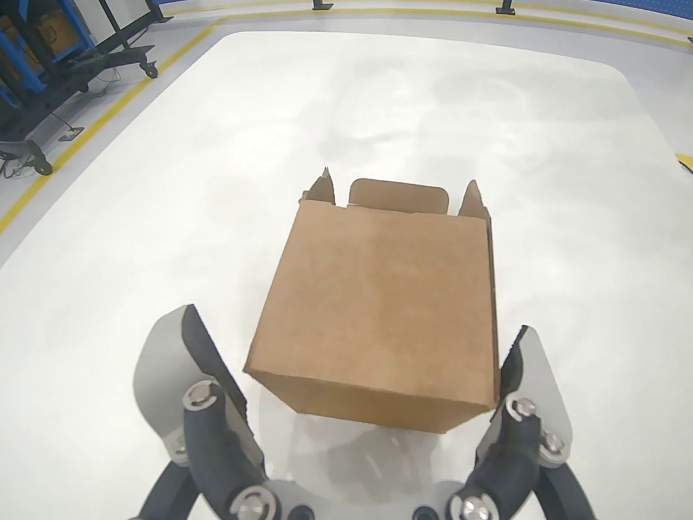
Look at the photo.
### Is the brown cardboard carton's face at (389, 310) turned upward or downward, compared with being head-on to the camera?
Up.

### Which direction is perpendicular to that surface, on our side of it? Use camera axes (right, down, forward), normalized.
(-0.11, -0.57, -0.81)

